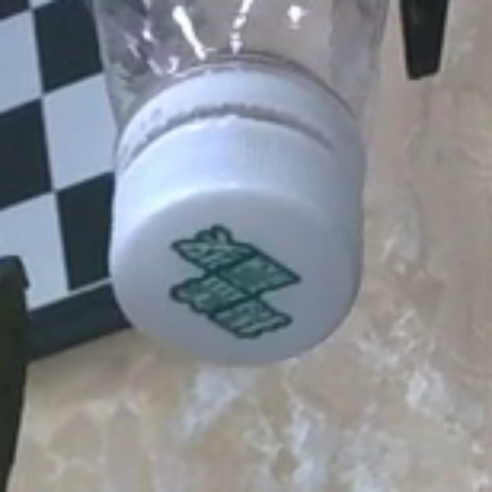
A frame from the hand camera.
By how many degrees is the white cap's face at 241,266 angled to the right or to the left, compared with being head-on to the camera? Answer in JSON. {"direction": "left", "degrees": 2}
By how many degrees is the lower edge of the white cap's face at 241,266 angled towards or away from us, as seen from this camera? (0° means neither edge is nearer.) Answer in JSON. {"direction": "away", "degrees": 39}
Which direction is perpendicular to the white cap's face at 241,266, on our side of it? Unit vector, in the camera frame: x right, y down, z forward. (-0.03, 0.62, -0.78)
